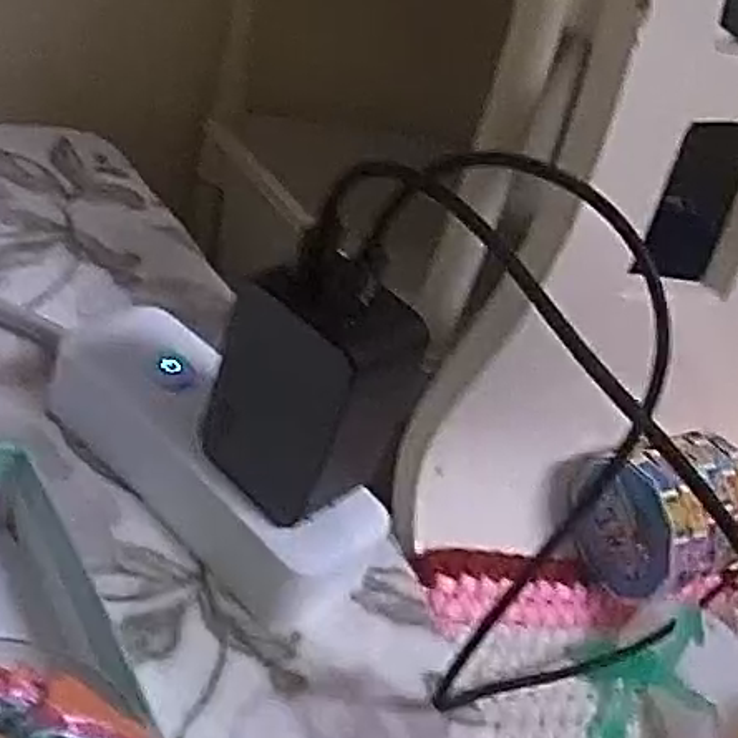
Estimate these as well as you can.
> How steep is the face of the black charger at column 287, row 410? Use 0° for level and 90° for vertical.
86 degrees
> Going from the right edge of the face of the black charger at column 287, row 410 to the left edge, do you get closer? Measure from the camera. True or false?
false
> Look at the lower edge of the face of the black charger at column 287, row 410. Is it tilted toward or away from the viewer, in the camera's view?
away
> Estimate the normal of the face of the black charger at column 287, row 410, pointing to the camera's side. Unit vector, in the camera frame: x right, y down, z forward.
(-0.56, 0.32, -0.76)
